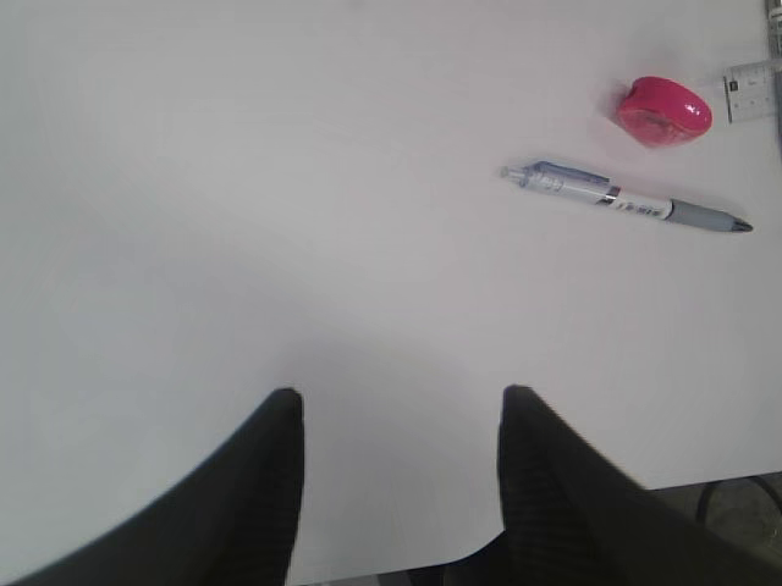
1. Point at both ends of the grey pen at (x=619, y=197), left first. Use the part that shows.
(x=502, y=167) and (x=751, y=231)
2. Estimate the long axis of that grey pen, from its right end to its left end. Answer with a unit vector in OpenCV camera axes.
x=-0.96, y=-0.20, z=-0.21
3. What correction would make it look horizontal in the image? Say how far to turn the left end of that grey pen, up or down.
turn it 15 degrees down
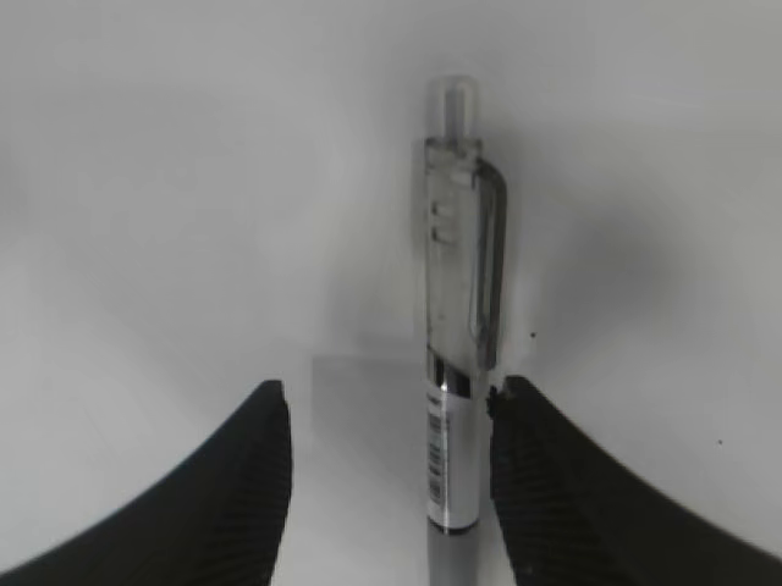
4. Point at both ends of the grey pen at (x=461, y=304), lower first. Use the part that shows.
(x=452, y=542) and (x=471, y=77)
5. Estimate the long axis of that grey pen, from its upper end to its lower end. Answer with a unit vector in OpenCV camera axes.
x=-0.01, y=0.95, z=0.30
